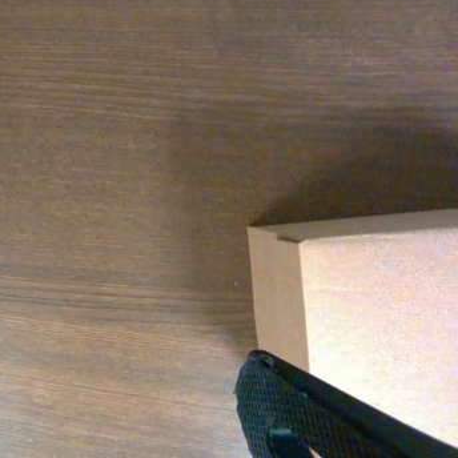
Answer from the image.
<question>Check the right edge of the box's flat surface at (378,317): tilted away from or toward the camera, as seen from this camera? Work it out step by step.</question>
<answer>Normal (right, down, forward): x=0.26, y=0.05, z=-0.97
Result: away</answer>
